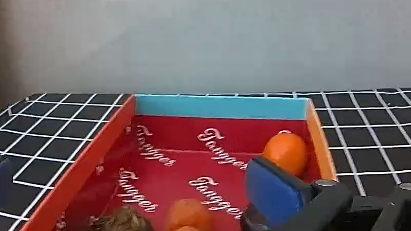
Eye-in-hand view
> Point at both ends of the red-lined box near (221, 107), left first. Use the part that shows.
(134, 104) and (308, 109)
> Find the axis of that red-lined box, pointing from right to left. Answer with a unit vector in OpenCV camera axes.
(-0.99, -0.04, 0.13)
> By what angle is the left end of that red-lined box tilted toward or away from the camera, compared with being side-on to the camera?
away by 5 degrees
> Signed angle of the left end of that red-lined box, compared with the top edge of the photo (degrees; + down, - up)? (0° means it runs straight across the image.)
-2
